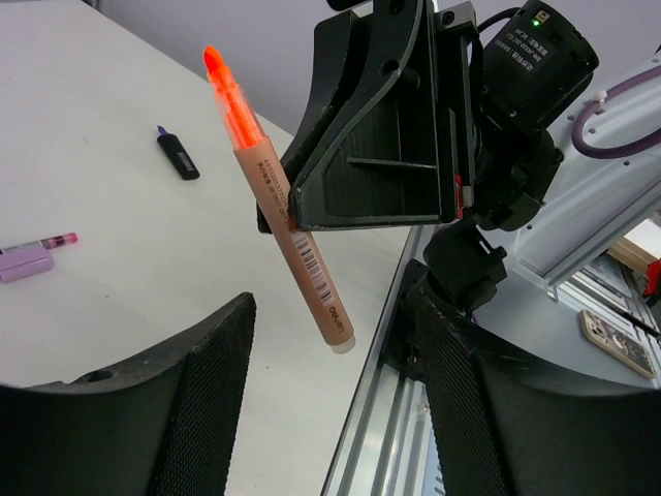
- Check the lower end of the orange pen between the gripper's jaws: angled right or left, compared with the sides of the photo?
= right
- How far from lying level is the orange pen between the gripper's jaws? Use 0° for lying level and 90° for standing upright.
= 42 degrees
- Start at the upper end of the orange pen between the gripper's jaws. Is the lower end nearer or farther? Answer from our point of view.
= farther
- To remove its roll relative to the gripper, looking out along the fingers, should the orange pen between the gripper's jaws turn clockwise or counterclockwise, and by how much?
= turn it clockwise by 21 degrees
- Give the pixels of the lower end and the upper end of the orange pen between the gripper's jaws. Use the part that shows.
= x=344, y=351 and x=206, y=47
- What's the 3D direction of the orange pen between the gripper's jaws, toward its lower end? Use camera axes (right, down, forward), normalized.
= (0.35, 0.84, 0.42)
